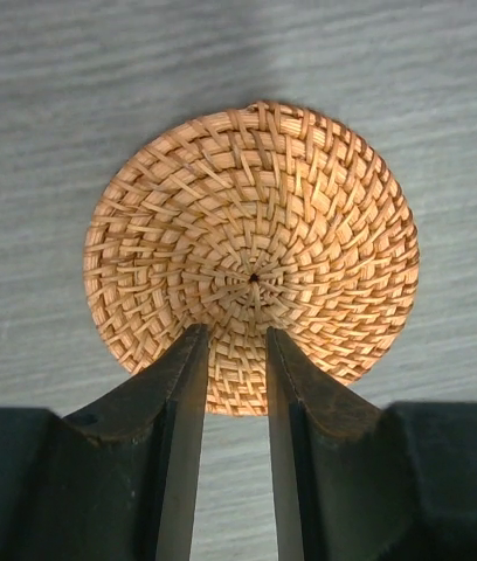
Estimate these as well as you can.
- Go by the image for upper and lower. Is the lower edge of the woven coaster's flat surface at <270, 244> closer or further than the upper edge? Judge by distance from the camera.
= Further
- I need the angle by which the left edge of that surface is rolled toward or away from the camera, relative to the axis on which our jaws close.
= Toward by 3 deg
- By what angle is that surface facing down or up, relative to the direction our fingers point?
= Up by 29 deg
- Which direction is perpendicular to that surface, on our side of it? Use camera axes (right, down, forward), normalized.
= (0.05, 0.37, -0.93)
